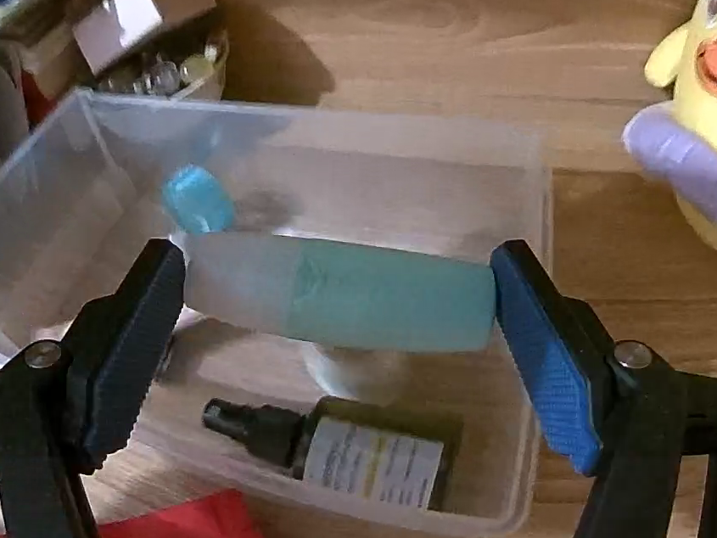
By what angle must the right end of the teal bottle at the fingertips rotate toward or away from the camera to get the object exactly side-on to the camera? Turn it away from the camera by 4°
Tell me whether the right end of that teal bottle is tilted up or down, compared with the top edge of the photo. Down
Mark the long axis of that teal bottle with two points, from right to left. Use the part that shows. [498, 315] and [169, 261]
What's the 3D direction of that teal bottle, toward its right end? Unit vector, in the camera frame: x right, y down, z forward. [0.99, 0.15, -0.03]
